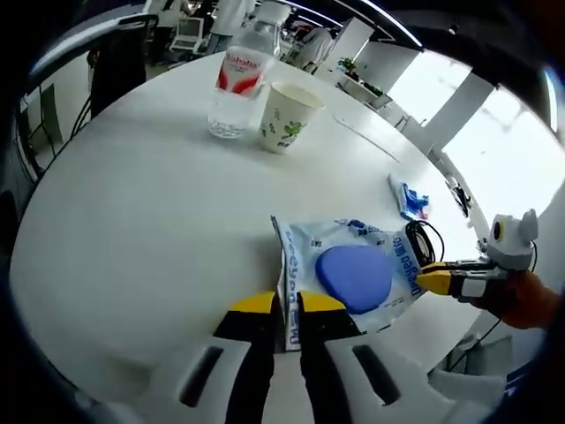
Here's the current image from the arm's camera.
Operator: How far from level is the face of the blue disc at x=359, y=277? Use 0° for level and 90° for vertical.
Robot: 3°
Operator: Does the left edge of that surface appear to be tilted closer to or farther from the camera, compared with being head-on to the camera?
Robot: closer
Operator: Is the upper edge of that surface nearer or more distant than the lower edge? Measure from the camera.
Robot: more distant
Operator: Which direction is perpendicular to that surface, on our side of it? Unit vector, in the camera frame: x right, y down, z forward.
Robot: x=0.35, y=-0.53, z=-0.77
